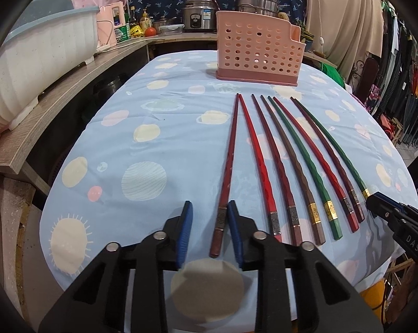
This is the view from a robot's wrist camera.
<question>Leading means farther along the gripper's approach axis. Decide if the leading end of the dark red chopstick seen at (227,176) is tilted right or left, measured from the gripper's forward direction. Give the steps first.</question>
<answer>Ends: upper (237,93); lower (214,258)
Axis, lower to upper (right, down, forward): x=0.18, y=-0.78, z=0.59
Fingers: x=-0.01, y=-0.29, z=0.96
Result: Right.</answer>
